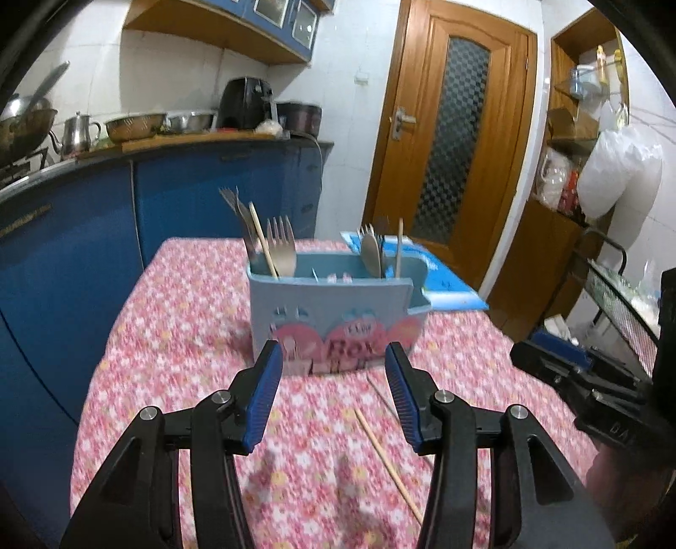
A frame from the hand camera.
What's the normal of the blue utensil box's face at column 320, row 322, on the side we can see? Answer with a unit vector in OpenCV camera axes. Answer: [0.19, 0.46, -0.86]
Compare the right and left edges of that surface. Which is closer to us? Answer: Left
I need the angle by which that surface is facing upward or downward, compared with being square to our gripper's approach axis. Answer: Down by 14 deg
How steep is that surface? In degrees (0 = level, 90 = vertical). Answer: 87 deg
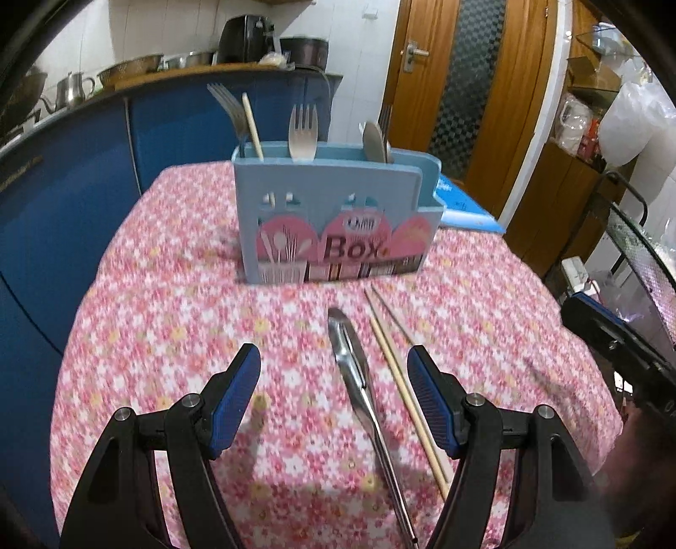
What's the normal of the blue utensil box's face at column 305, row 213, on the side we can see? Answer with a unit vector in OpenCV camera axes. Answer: [0.16, 0.65, -0.74]
